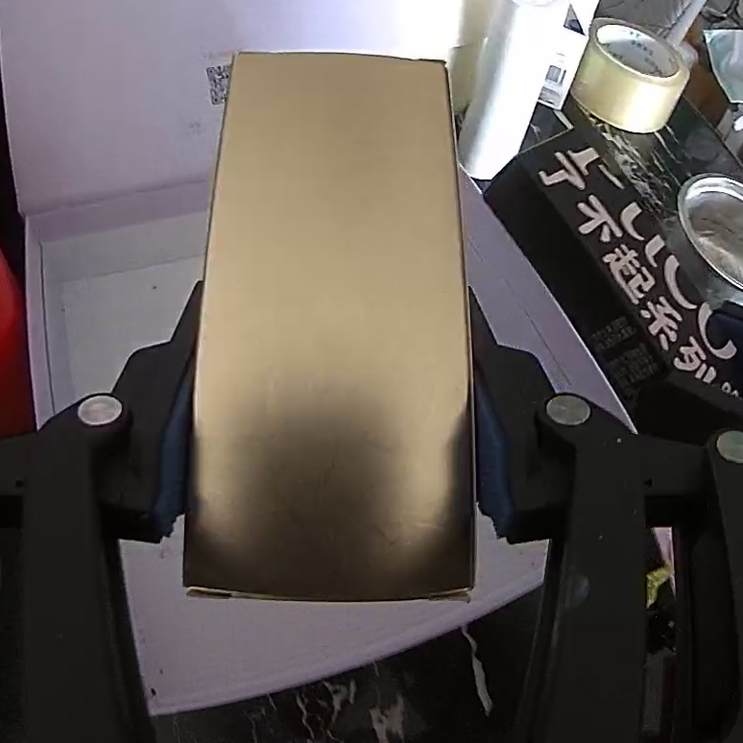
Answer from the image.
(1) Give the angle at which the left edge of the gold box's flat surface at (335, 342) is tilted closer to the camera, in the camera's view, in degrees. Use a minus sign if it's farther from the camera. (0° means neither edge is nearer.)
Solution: 4
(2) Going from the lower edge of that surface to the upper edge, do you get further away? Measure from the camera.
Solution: yes
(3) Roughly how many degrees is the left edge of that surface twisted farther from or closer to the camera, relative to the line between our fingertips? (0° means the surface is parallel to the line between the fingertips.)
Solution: 2° closer to the camera
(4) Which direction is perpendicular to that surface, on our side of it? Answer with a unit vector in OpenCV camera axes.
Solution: [0.12, -0.13, -0.98]
